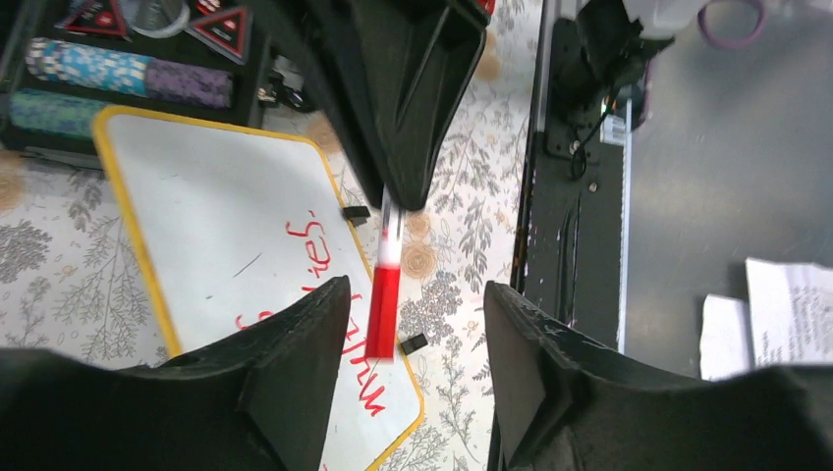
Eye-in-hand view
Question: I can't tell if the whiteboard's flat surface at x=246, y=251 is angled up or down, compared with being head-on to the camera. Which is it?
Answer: Up

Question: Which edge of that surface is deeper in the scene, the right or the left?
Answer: Right

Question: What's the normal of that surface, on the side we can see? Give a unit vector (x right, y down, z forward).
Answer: (0.80, -0.40, -0.45)

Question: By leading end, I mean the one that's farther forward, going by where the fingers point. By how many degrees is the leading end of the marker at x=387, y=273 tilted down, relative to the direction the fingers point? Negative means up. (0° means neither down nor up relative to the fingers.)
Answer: -36

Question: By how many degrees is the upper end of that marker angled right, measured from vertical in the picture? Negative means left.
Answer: 5

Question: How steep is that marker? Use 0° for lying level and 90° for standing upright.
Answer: 9°

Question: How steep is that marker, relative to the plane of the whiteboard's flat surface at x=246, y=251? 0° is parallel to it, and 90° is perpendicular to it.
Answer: 25°

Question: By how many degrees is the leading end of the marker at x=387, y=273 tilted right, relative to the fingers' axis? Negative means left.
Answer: 6

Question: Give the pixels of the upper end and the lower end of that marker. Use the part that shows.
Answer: x=395, y=190 and x=379, y=358

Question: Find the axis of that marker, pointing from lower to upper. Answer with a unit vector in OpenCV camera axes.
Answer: (0.09, -0.99, 0.08)

